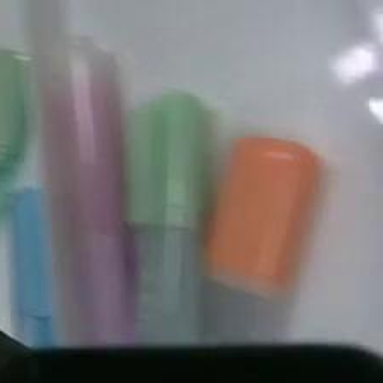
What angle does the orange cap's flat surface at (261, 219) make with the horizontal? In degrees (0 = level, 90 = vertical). 11 deg
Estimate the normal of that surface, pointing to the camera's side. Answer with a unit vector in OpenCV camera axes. [-0.19, -0.03, -0.98]
